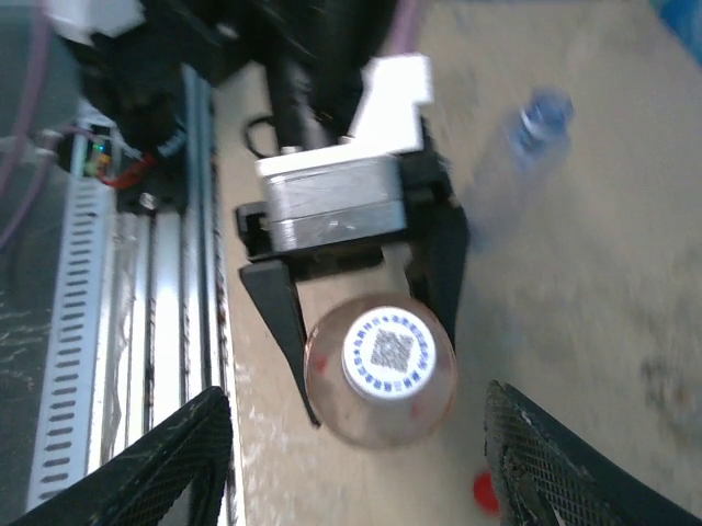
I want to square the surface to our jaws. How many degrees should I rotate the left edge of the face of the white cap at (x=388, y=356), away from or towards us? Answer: Turn it away from us by 2°
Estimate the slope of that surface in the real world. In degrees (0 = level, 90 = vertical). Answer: 9°
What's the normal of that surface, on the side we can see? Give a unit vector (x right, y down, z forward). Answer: x=0.01, y=-0.33, z=-0.94
